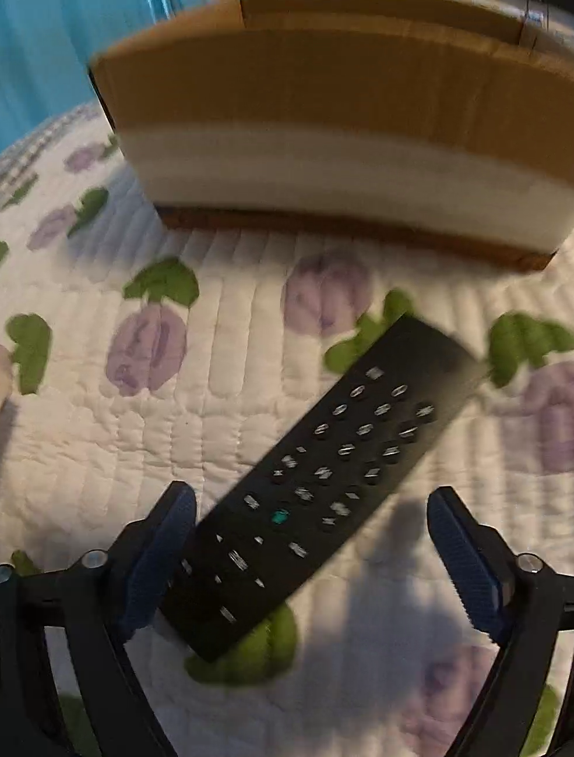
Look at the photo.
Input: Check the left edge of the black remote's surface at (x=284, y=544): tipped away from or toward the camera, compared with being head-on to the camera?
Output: Away from the camera
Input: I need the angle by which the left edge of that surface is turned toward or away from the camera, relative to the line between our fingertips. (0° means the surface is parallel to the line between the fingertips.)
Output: 10° away from the camera
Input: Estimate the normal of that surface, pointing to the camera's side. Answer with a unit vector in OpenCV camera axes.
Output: [-0.24, -0.41, -0.88]
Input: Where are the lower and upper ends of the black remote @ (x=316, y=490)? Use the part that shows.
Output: (x=174, y=635) and (x=448, y=332)
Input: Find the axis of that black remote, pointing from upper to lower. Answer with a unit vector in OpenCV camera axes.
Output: [-0.68, 0.72, -0.16]
